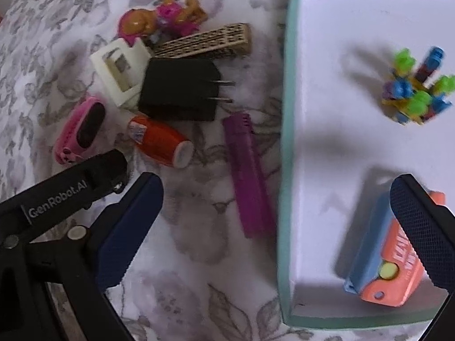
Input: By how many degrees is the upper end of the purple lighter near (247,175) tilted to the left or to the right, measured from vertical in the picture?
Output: 13° left.
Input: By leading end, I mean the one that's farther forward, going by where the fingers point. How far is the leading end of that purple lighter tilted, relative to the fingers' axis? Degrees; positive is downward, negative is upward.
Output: -53
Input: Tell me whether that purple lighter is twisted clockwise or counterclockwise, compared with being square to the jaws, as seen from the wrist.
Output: CCW.
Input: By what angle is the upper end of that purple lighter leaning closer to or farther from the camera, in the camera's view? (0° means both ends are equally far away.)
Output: 7° farther.
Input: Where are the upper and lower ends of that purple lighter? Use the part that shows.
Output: (233,113) and (261,236)
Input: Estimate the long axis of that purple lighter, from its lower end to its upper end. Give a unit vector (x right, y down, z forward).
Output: [-0.19, -0.97, 0.15]
